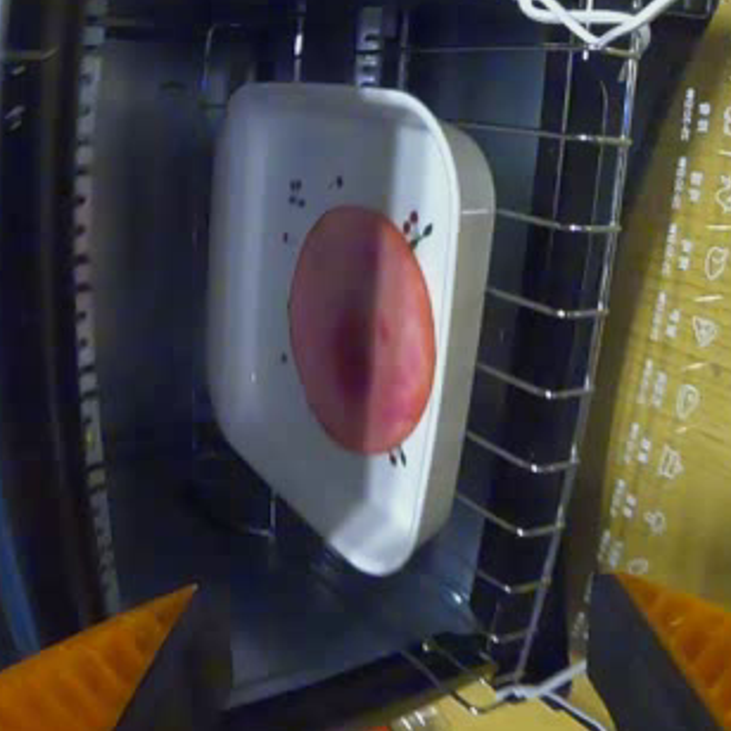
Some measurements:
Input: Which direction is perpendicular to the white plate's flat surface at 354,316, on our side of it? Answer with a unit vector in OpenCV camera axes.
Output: x=-0.81, y=0.17, z=-0.56
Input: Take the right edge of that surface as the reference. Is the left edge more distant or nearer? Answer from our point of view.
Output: More distant.
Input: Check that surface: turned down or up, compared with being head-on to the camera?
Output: Down.
